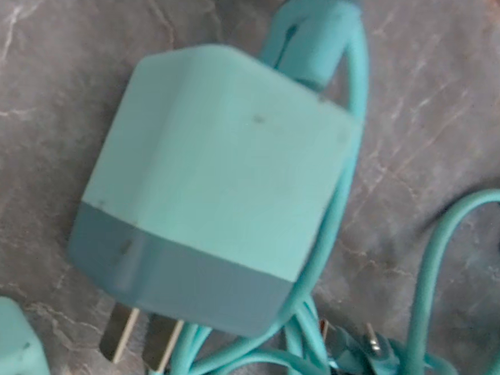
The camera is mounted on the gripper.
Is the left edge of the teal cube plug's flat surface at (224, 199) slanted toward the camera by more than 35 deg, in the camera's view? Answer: Yes
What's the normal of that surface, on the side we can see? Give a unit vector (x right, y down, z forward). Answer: (0.70, 0.19, -0.69)
